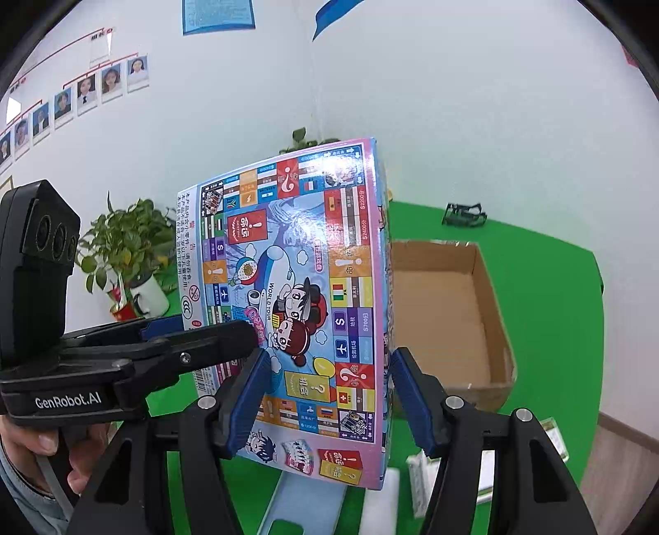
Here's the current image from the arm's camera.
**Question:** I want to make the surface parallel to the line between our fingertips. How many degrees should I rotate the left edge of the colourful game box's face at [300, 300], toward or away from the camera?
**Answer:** turn it 23° toward the camera

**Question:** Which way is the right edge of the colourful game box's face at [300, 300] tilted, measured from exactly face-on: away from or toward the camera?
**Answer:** toward the camera

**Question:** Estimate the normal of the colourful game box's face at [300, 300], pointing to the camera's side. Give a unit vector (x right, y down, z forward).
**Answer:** [-0.37, 0.01, -0.93]

